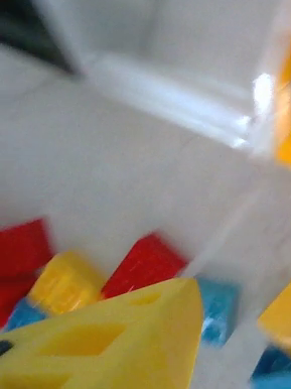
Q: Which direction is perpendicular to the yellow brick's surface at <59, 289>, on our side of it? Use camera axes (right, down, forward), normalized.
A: (-0.53, 0.13, -0.84)
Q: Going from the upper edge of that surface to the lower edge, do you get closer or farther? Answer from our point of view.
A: Farther.
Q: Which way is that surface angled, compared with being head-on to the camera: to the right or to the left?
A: To the left.
